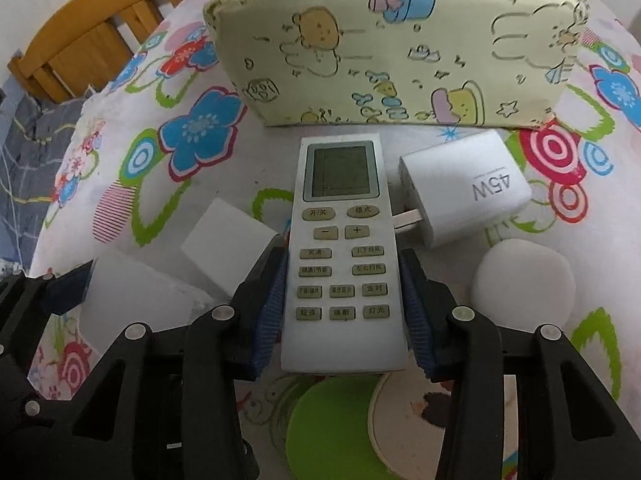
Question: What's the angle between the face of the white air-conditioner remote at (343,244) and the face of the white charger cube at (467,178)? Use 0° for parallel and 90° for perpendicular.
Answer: 13°.

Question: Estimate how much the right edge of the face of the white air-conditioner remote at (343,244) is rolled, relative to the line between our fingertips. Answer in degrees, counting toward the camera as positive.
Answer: 5

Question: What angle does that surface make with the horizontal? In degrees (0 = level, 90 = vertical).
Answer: 13°.

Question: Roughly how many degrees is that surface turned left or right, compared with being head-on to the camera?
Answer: Left by 6°.

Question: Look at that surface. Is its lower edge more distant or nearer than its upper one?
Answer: Nearer.

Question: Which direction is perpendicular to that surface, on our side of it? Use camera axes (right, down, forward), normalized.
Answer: x=-0.15, y=-0.52, z=-0.84

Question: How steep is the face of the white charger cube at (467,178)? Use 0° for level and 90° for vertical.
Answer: 0°.

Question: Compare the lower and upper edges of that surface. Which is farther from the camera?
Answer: Upper.

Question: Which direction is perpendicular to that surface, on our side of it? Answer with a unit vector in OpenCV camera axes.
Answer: x=-0.23, y=-0.32, z=-0.92

